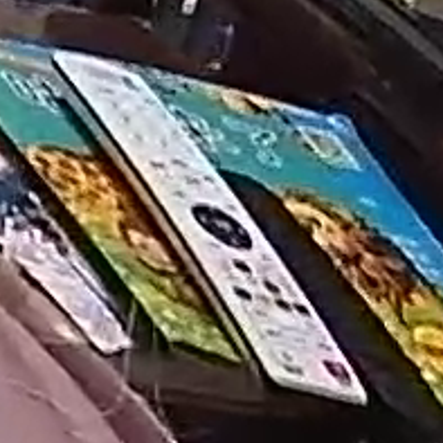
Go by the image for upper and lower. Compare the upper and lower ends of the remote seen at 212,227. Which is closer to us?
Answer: lower
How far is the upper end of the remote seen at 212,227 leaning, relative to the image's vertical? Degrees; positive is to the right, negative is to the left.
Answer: -35
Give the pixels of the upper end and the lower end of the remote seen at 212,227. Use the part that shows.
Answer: 73,45 and 336,420
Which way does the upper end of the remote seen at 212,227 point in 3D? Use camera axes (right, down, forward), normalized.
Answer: (-0.43, -0.59, 0.68)
